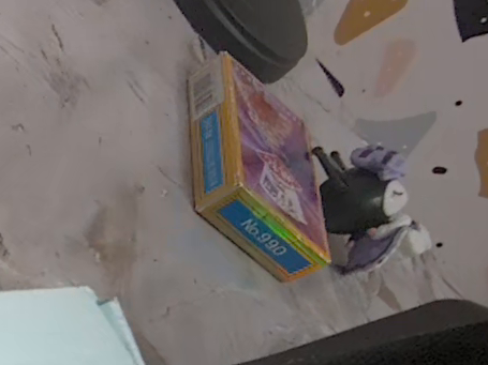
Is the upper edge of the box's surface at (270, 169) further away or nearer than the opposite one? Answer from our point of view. further away
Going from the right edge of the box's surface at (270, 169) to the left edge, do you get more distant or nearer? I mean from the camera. nearer
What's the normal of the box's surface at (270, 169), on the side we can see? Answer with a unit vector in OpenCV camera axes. (0.81, -0.48, -0.32)
